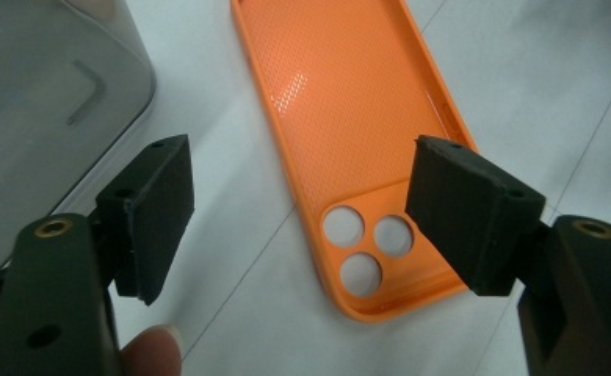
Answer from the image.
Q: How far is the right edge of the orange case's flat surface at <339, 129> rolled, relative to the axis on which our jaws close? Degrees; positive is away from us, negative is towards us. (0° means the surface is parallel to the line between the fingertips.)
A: 5
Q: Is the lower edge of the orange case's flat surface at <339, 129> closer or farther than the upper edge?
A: closer
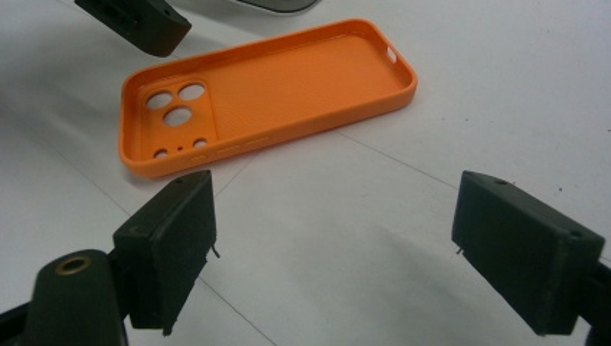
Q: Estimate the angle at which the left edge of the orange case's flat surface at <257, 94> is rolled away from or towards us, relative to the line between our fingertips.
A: away by 5 deg
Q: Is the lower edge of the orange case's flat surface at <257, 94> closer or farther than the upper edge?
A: closer
